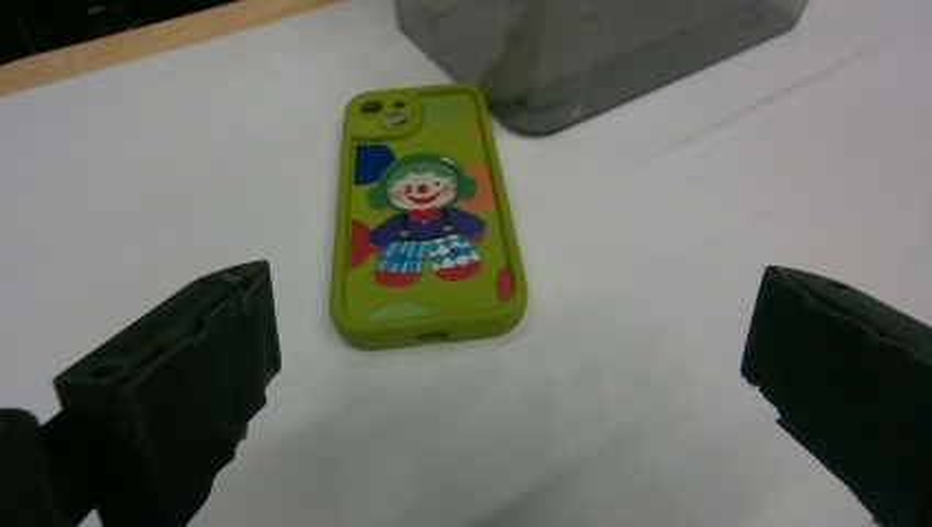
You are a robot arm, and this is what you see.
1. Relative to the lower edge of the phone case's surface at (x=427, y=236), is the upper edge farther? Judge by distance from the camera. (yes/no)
yes
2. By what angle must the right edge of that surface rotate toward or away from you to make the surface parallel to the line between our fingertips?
turn it 3 degrees away from me
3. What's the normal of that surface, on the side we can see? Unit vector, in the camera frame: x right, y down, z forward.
(-0.04, -0.59, -0.80)
